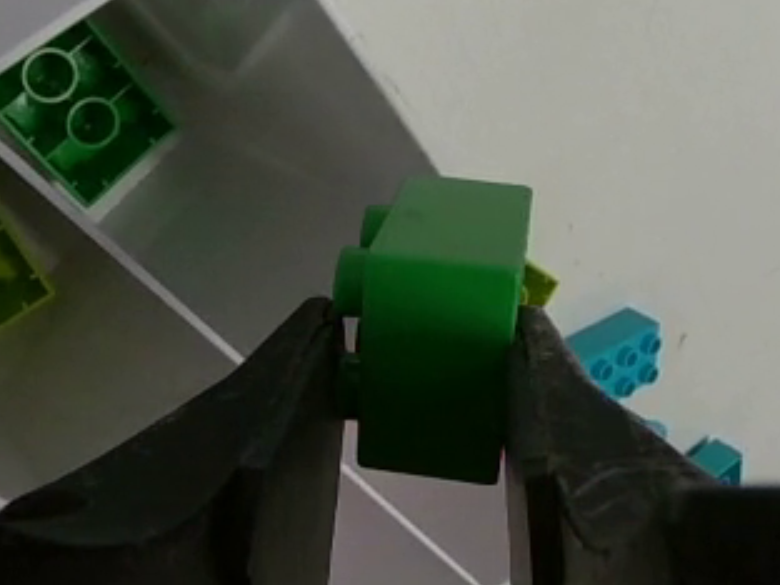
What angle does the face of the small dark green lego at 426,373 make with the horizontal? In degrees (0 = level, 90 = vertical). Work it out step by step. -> Normal (right, down, forward): x=-0.10, y=0.45, z=-0.89
Up: x=0.58, y=0.38, z=-0.72
Result: 42 deg
